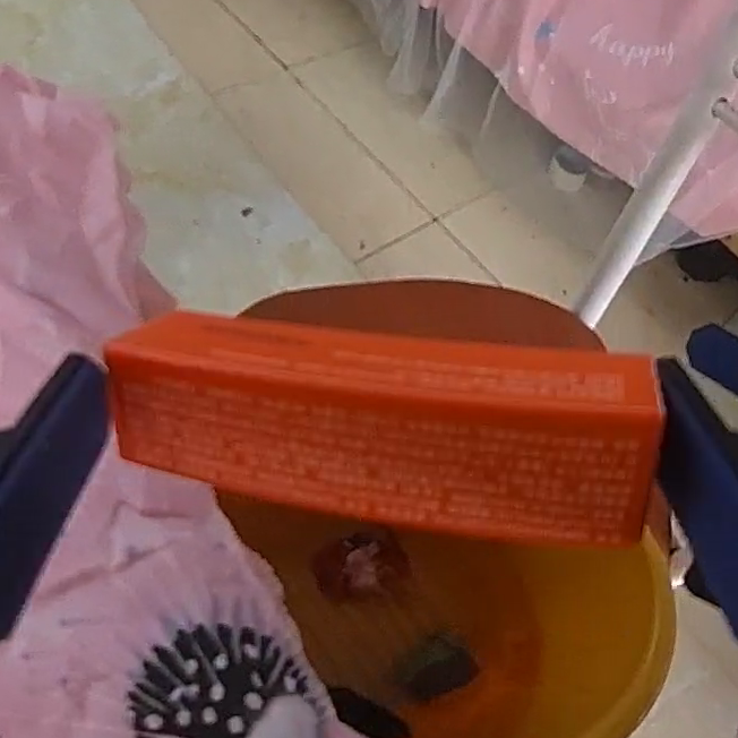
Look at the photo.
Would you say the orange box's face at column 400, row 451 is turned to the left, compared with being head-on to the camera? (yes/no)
Yes

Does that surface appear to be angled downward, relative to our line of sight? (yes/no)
Yes

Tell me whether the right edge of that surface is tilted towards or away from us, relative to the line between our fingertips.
Towards

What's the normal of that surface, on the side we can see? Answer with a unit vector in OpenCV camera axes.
(-0.25, 0.34, -0.91)

